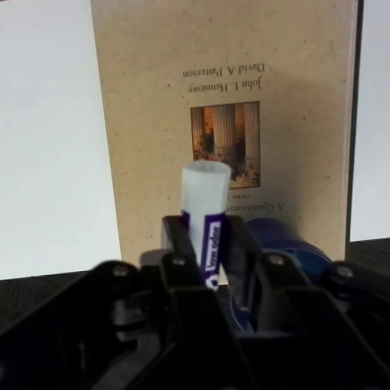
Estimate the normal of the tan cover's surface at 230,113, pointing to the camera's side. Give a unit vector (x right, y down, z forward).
x=0.06, y=0.29, z=-0.96
